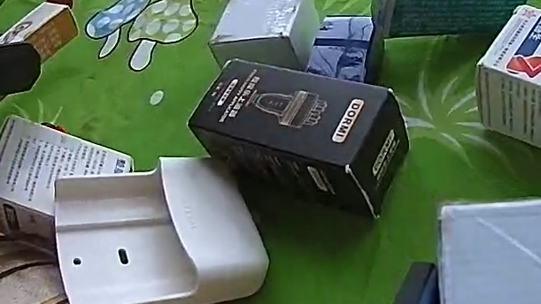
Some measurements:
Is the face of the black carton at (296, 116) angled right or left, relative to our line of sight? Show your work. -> Normal (right, down, forward): (-0.39, -0.55, -0.74)
Result: Left.
